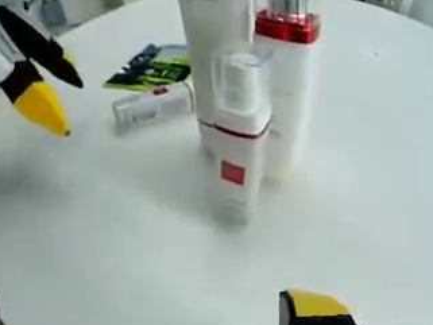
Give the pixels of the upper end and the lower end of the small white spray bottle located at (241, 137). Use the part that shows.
(242, 51) and (234, 222)
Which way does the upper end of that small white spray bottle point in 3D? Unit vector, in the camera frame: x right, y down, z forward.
[0.00, -0.76, -0.65]
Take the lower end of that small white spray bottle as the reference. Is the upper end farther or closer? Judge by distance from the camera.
closer
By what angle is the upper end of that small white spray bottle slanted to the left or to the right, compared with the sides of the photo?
2° right
